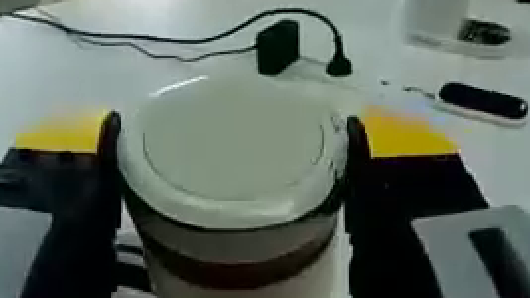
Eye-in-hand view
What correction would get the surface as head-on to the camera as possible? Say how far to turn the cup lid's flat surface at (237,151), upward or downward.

turn it 38 degrees down

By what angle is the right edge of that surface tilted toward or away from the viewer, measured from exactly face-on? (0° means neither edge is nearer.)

2 degrees away

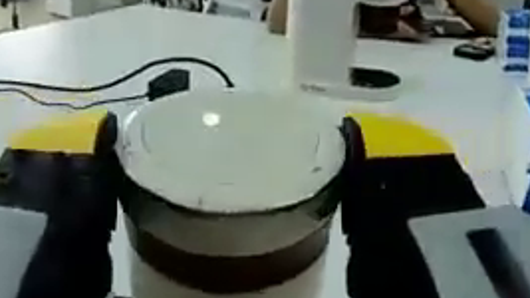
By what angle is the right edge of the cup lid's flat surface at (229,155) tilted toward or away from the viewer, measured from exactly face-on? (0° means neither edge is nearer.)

6 degrees away

